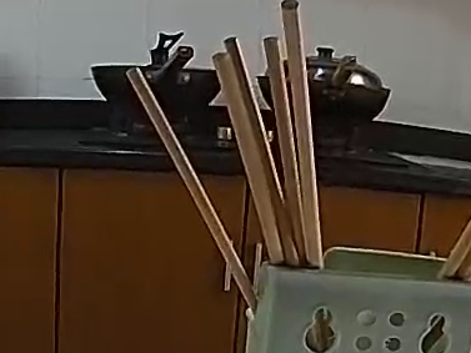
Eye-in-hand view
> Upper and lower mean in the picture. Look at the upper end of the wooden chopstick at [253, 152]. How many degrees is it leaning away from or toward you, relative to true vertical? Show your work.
Ends: upper [222, 41]; lower [282, 264]
Axis, lower to upper (right, down, forward): [-0.23, -0.85, -0.47]
Up: [0.09, -0.99, -0.07]
Result: Toward me by 26 degrees
